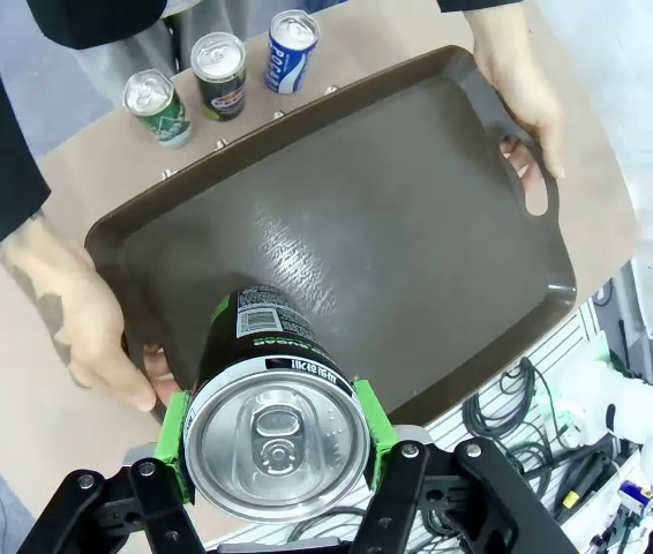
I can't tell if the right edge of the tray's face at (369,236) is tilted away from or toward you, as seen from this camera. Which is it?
Away.
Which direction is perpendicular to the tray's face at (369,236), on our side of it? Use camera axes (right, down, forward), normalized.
[0.19, 0.07, -0.98]
